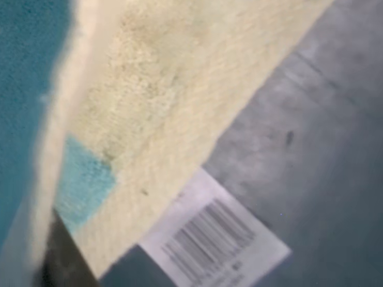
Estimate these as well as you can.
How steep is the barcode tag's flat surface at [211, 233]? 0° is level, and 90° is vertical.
0 deg

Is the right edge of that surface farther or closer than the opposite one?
Farther

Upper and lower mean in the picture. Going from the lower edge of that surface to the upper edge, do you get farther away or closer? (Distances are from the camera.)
Closer

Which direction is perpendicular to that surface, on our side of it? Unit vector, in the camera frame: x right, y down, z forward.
[0.27, 0.35, -0.90]

